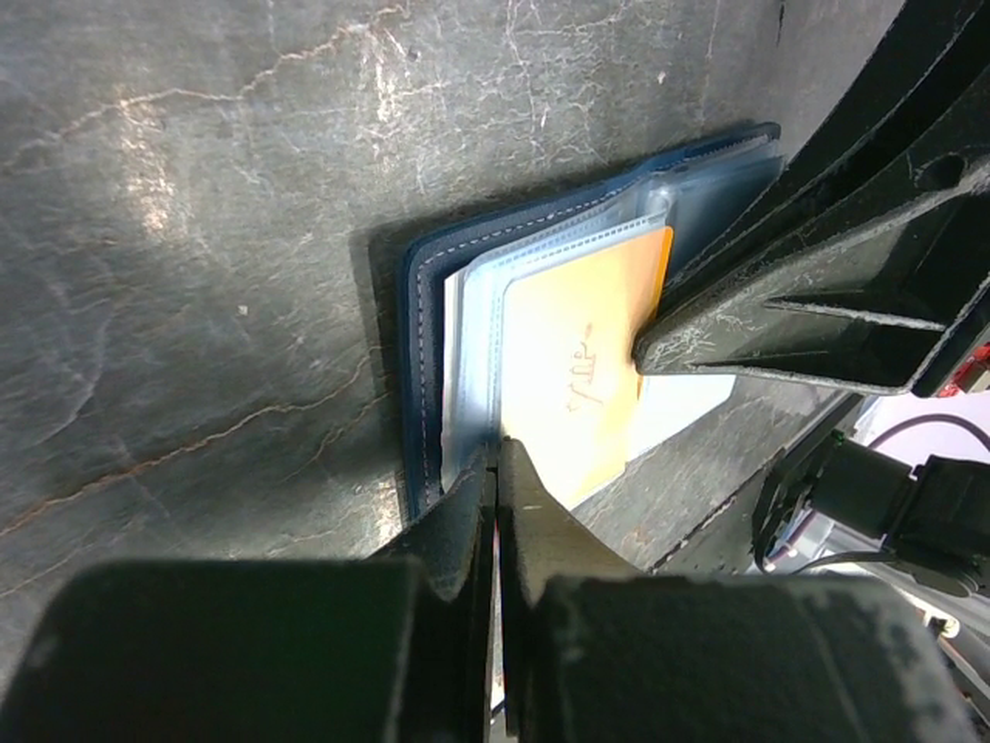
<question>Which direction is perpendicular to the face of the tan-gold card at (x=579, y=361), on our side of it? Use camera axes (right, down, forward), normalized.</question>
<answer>(0.64, 0.41, -0.65)</answer>
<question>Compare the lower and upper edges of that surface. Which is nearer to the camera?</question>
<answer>Upper.</answer>
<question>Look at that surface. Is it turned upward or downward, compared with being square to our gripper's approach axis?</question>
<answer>Up.</answer>
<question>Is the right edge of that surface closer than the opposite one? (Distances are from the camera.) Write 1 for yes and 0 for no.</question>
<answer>0</answer>
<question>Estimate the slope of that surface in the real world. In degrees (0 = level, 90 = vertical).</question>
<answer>5 degrees.</answer>
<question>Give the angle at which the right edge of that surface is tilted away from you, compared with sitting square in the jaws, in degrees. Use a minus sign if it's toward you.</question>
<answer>40</answer>
